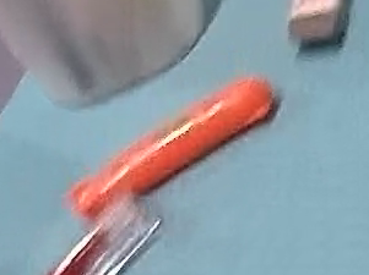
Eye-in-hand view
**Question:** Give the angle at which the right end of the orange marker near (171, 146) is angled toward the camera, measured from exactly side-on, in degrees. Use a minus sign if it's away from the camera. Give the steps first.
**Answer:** Ends: right (272, 88); left (74, 209)
Axis, left to right (right, down, forward): [0.86, -0.51, -0.06]
Result: 5

